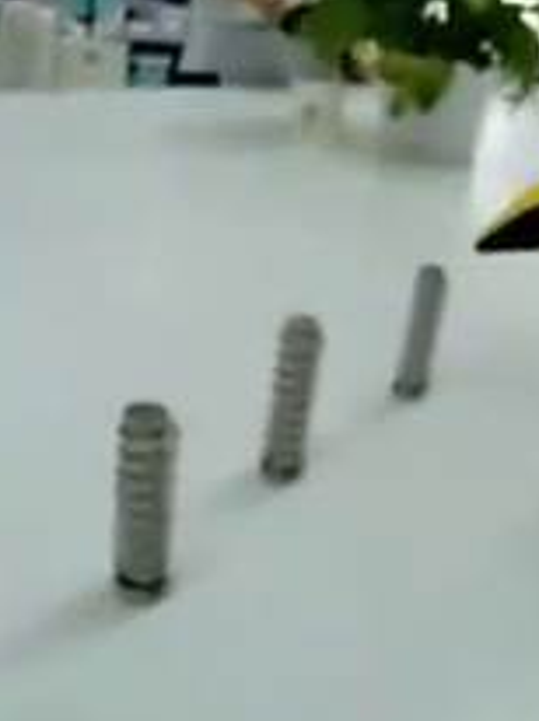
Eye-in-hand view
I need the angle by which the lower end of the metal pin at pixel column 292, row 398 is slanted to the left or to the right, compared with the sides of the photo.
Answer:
Left by 8°
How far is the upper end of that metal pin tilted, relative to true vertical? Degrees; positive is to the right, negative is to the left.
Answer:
1
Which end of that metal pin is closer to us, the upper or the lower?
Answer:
Upper
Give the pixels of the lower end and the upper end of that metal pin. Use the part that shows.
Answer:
column 280, row 481 and column 304, row 316
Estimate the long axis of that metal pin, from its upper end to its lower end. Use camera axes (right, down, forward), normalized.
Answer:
[-0.12, 0.89, 0.45]
